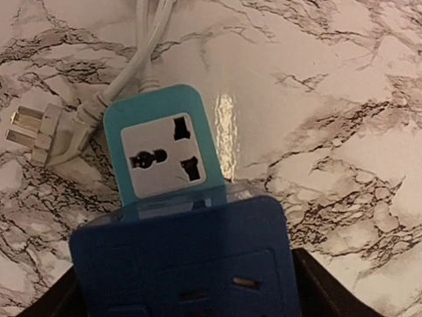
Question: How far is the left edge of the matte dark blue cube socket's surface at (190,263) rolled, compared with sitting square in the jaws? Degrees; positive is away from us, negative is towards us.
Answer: 0

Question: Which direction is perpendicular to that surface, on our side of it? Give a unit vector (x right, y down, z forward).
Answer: [0.05, 0.00, -1.00]

